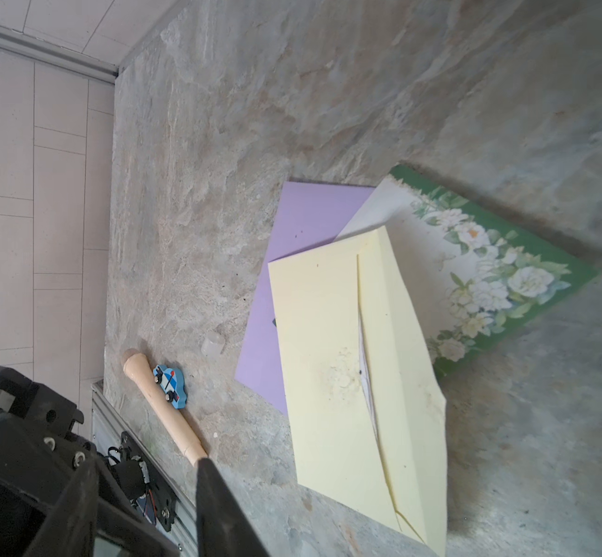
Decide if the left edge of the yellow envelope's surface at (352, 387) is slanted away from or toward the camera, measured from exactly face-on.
Away
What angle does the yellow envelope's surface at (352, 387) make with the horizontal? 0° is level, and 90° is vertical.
4 degrees
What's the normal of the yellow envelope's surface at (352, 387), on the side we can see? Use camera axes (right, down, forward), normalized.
(-0.61, 0.02, -0.79)
